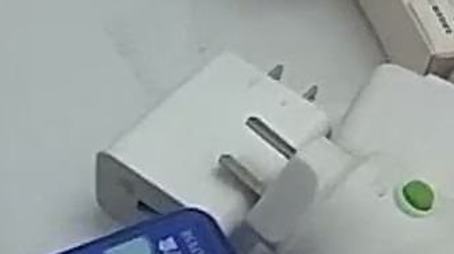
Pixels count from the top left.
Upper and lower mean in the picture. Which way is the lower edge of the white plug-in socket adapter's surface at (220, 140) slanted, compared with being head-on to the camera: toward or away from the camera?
Toward
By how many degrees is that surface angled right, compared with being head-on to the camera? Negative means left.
-2
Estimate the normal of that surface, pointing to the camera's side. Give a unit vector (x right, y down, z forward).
[-0.02, -0.72, -0.70]
